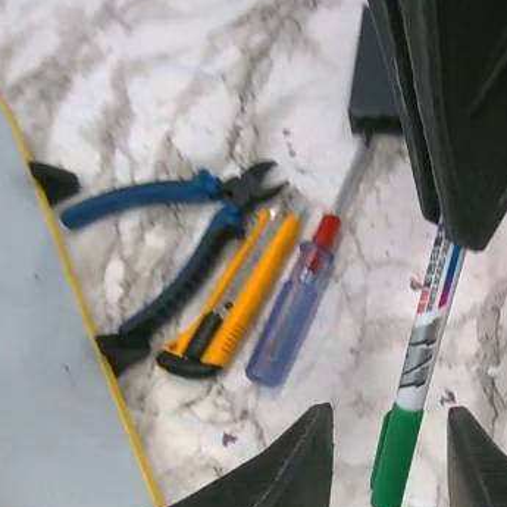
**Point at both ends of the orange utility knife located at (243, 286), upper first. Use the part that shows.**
(298, 193) and (187, 382)

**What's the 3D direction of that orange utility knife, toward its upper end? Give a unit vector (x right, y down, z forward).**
x=0.48, y=-0.81, z=0.33

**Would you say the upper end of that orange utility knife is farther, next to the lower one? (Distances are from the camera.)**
yes

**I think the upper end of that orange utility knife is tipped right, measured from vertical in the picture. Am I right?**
yes

